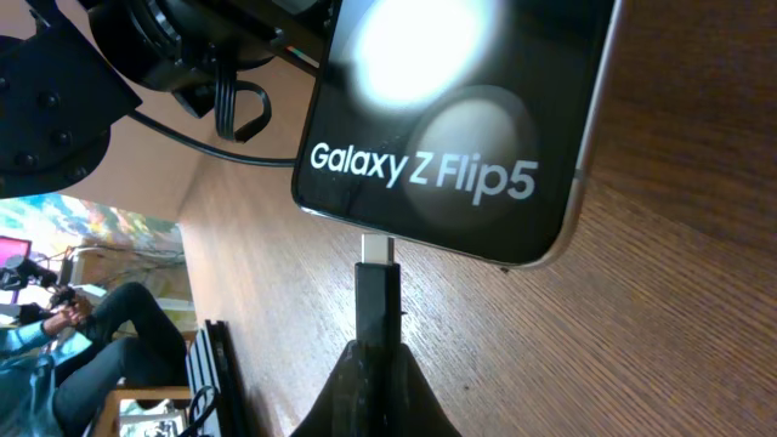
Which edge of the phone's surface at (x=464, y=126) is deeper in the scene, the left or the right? the left edge
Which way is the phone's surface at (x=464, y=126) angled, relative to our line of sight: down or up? up
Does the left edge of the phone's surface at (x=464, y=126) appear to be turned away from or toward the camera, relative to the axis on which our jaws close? away from the camera
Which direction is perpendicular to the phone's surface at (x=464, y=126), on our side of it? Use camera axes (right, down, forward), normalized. (-0.57, -0.15, -0.81)
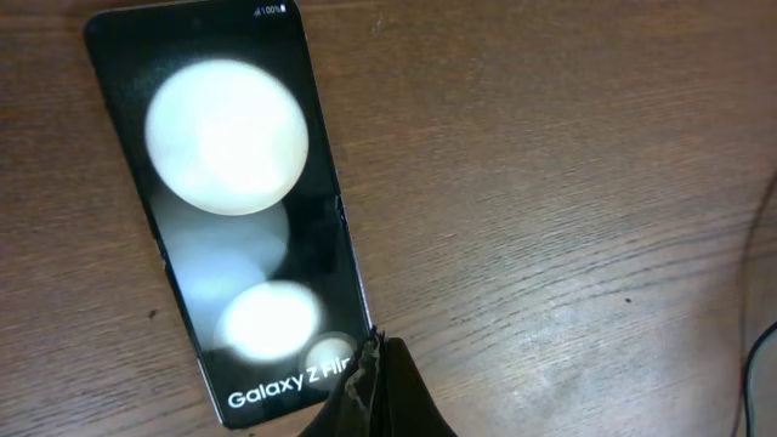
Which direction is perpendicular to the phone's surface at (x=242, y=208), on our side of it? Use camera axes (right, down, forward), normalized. (0.28, 0.17, -0.94)
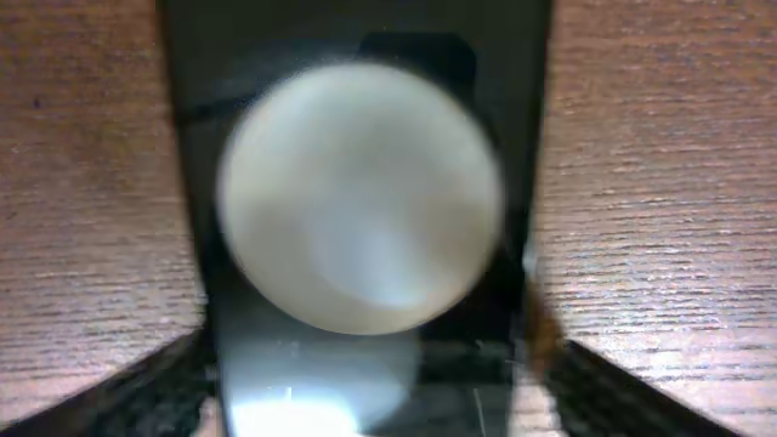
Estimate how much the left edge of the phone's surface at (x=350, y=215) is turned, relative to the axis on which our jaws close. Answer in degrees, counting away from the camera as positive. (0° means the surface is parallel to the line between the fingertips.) 0
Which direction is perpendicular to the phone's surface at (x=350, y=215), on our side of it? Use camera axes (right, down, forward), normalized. (-0.01, 0.27, -0.96)
